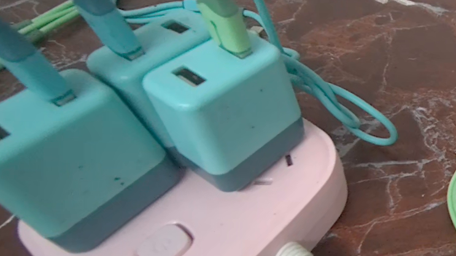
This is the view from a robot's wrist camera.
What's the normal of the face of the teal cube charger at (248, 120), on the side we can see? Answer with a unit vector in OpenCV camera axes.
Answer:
(0.53, 0.41, -0.74)
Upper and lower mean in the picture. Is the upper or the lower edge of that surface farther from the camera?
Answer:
Lower.
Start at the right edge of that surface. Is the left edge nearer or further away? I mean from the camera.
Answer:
Nearer.
